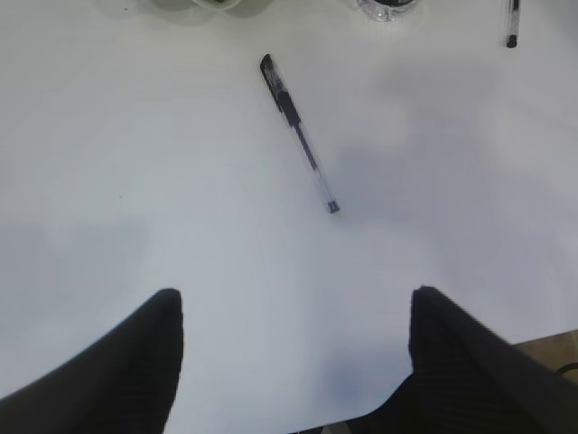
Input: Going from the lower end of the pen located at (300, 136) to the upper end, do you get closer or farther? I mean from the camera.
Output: Farther.
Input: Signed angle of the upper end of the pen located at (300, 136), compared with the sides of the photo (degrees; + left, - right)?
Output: 25
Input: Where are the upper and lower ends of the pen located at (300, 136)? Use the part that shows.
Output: (263, 56) and (336, 212)
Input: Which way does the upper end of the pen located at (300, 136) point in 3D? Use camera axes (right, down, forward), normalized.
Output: [-0.42, -0.90, 0.09]
